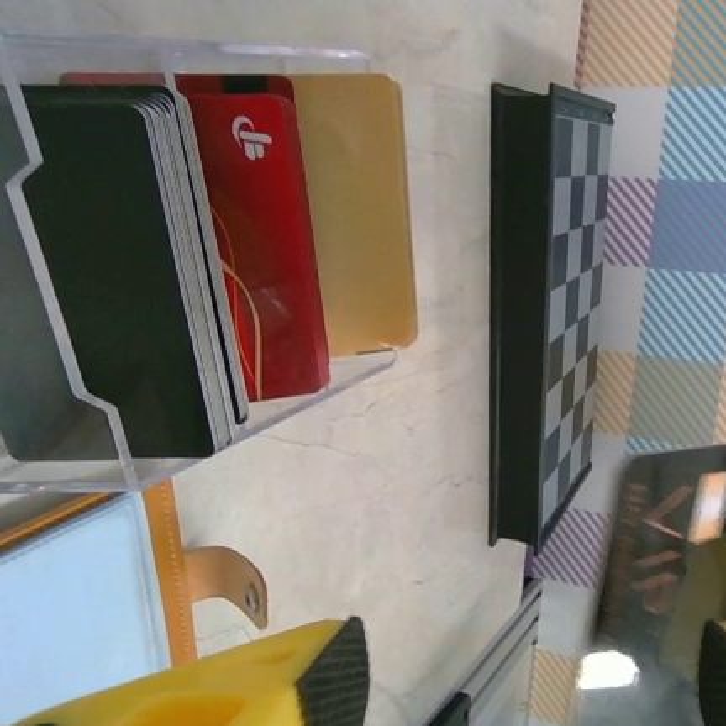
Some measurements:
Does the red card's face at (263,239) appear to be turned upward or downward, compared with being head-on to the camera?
Downward.
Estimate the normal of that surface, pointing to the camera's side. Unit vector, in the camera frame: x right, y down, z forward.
x=0.15, y=0.32, z=-0.93
